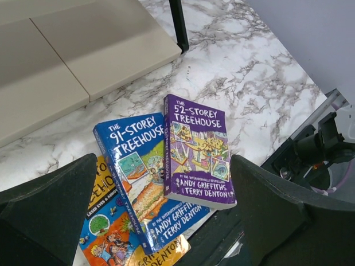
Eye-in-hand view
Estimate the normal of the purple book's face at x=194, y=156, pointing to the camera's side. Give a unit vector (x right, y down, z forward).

x=0.54, y=-0.47, z=-0.69

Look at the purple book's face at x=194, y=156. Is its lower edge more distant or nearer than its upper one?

nearer

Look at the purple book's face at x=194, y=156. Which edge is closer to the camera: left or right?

the left edge

